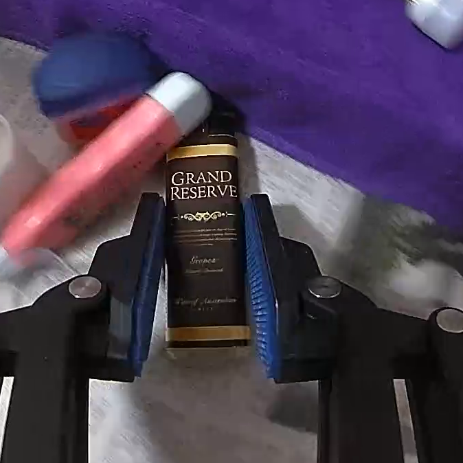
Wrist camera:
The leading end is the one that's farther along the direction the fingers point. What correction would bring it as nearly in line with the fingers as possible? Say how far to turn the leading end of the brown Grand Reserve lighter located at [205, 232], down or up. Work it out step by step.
Ends: upper [205, 111]; lower [204, 352]
Axis, lower to upper (right, down, forward): (-0.02, -0.98, 0.19)
Fingers: (-0.06, -0.54, 0.84)
Result: turn it 46 degrees down
